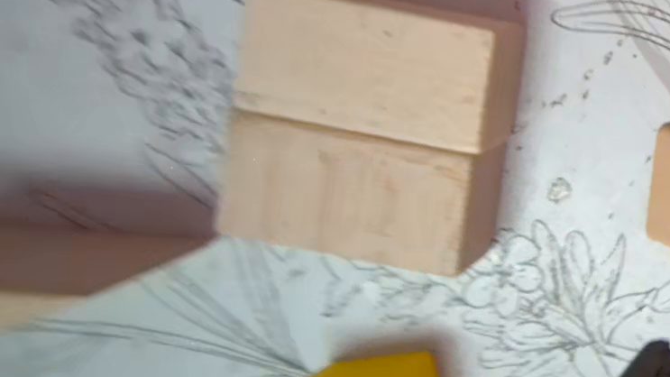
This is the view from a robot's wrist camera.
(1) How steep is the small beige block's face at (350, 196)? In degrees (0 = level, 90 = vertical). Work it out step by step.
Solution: Normal (right, down, forward): (-0.62, 0.27, -0.74)
Up: (-0.62, 0.27, -0.74)
Result: 0°
